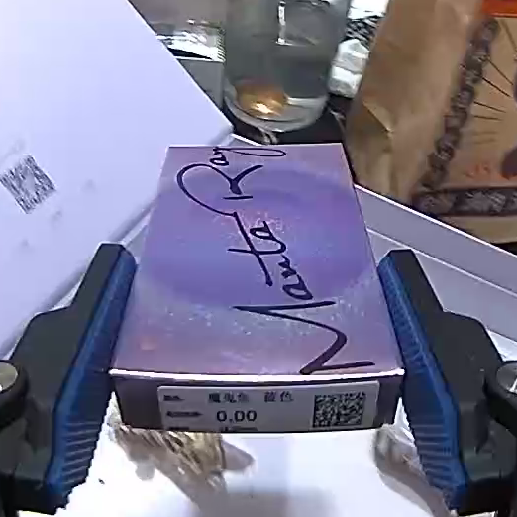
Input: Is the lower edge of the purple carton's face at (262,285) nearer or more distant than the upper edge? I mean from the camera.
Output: Nearer.
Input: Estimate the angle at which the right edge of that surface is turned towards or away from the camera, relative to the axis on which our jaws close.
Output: 2° towards the camera.
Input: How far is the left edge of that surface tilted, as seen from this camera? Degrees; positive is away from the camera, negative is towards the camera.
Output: 1
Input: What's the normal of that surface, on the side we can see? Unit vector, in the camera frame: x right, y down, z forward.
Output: (-0.02, -0.79, -0.62)
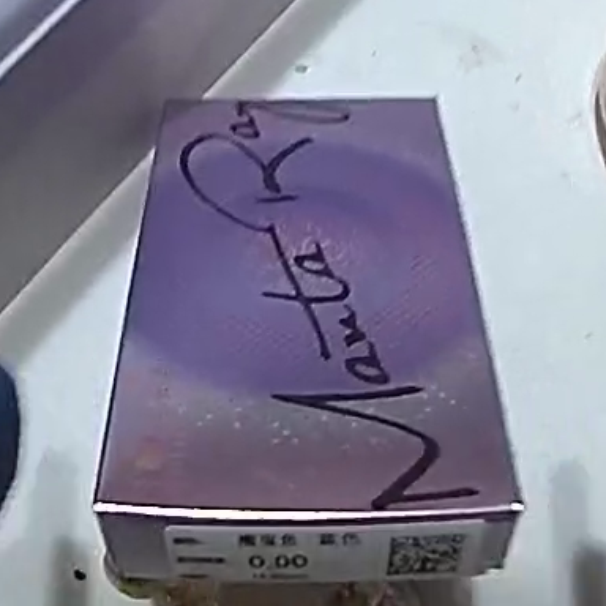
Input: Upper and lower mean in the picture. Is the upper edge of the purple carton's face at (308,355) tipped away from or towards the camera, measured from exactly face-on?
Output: Away from the camera.
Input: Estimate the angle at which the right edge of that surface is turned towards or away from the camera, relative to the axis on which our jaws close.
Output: 1° away from the camera.
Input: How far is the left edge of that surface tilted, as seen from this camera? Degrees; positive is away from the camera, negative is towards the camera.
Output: -2
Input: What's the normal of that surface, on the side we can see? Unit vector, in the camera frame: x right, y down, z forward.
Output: (0.03, -0.68, -0.73)
